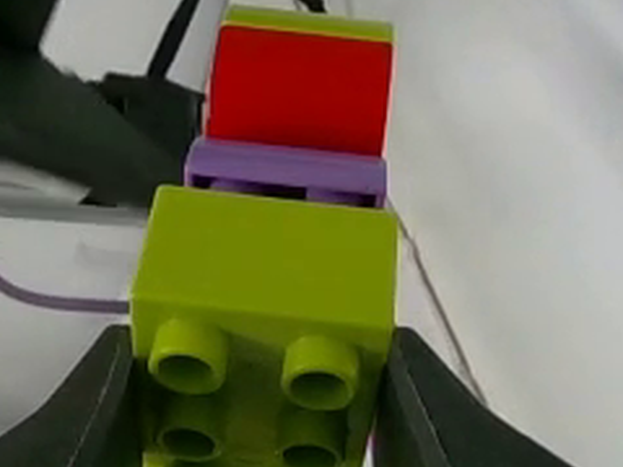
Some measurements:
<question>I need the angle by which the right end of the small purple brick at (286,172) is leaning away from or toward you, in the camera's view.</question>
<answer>toward me by 2°</answer>
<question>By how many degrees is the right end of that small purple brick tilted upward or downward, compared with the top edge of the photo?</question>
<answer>downward by 6°</answer>
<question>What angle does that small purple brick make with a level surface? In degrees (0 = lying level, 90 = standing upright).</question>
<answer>69°</answer>
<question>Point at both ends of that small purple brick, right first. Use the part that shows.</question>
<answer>(387,184) and (186,161)</answer>
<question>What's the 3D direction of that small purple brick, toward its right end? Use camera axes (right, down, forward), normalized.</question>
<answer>(0.99, 0.11, 0.00)</answer>
